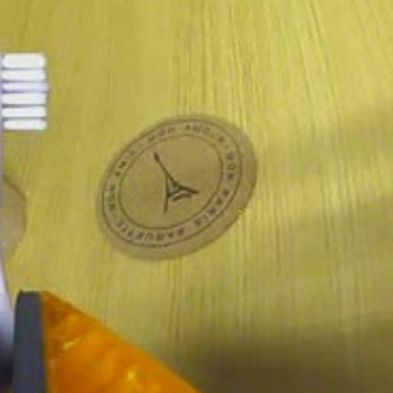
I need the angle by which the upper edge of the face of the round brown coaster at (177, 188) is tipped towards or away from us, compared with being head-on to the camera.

Away by 27 degrees.

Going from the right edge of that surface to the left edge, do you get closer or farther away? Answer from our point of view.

Farther away.

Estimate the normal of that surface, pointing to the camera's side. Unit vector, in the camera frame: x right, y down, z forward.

[-0.43, -0.40, -0.81]

